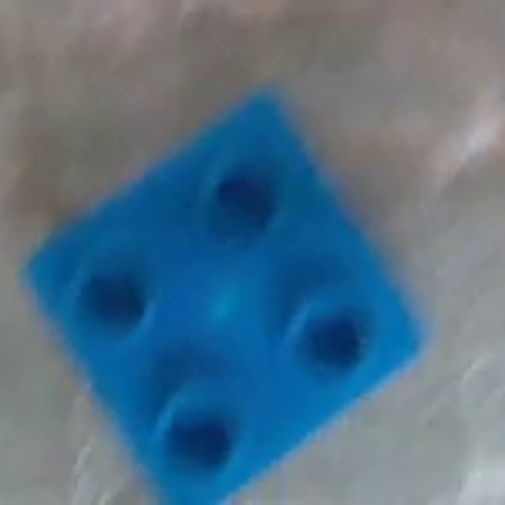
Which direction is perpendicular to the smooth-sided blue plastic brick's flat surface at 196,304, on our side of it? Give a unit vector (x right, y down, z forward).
x=0.00, y=0.19, z=-0.98
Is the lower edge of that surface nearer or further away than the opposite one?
Further away.
